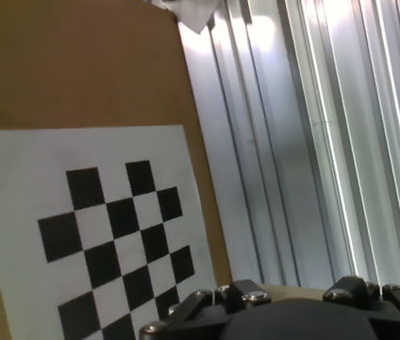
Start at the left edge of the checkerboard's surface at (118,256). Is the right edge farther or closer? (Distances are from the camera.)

Farther

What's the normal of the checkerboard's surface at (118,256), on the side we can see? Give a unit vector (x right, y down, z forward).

[0.81, -0.17, -0.56]

